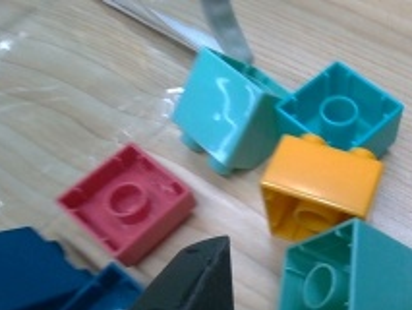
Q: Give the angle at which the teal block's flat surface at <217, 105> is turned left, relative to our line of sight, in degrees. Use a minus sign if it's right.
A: 39
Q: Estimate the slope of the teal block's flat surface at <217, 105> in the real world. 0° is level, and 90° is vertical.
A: 42 deg.
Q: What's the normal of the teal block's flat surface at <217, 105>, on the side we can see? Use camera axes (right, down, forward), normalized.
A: x=-0.65, y=-0.03, z=-0.76
